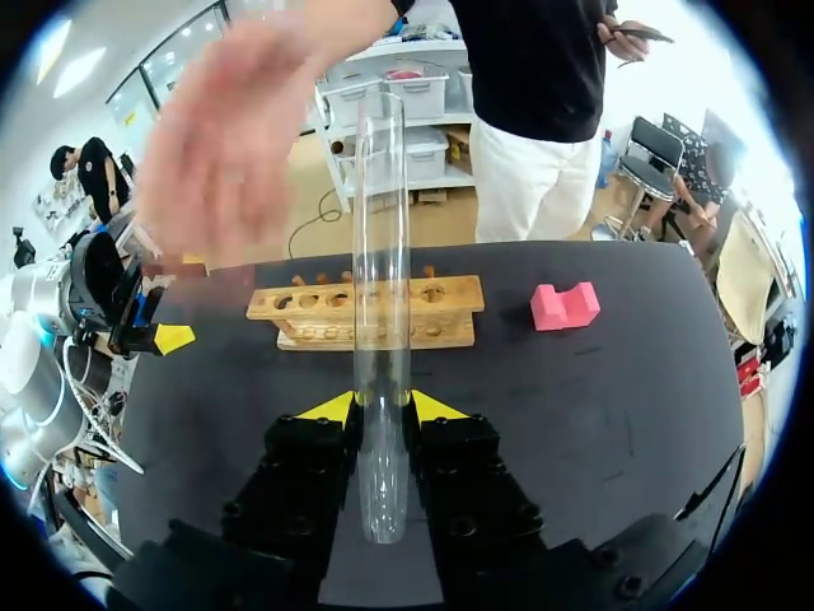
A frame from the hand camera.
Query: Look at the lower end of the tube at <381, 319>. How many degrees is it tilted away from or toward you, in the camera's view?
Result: toward me by 5 deg
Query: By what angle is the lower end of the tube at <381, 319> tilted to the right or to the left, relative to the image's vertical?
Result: 0 deg
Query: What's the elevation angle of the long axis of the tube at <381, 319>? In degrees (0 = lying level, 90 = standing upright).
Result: 27 deg
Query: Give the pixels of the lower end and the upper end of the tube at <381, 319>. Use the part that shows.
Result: <382, 543> and <384, 93>
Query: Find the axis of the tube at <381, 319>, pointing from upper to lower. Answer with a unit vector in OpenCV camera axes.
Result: (0.00, 1.00, -0.09)
